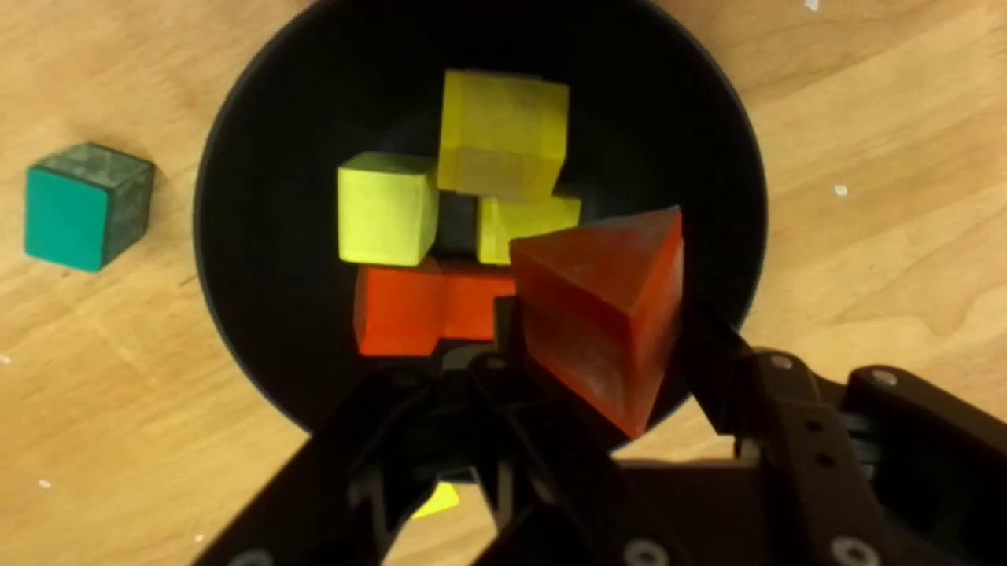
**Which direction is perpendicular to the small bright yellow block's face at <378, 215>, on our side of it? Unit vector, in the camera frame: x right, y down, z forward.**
[0.10, 0.43, -0.90]

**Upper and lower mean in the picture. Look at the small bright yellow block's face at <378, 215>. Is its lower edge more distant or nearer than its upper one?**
more distant

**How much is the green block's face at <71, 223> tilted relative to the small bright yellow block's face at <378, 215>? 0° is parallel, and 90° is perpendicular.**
1°

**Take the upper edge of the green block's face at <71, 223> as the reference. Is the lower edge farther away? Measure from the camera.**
yes

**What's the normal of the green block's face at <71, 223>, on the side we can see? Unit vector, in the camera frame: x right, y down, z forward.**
[0.09, 0.45, -0.89]

